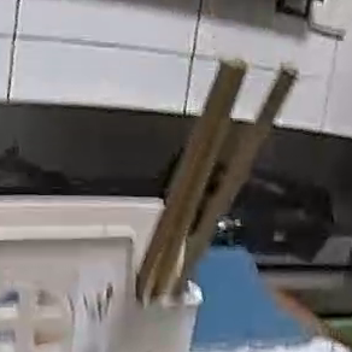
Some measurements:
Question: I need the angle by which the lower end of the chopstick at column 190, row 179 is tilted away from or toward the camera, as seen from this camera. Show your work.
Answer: Ends: lower column 143, row 299; upper column 237, row 59
Axis, upper to lower (right, down, forward): [-0.28, 0.76, 0.58]
Result: 37° away

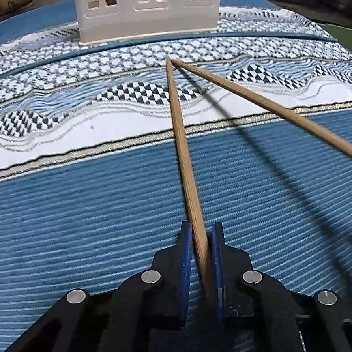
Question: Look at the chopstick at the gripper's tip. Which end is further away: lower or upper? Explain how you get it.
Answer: Ends: upper column 166, row 58; lower column 212, row 299
Axis, lower to upper (right, down, forward): [-0.12, -0.80, 0.58]
Result: upper

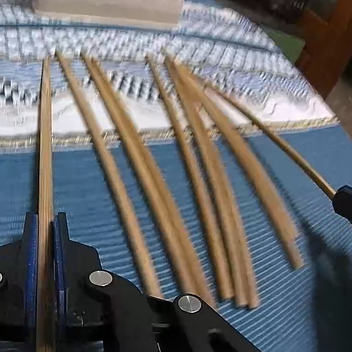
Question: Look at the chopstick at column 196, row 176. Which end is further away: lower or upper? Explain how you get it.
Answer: Ends: upper column 147, row 58; lower column 227, row 299
Axis, lower to upper (right, down, forward): [-0.25, -0.80, 0.54]
Result: upper

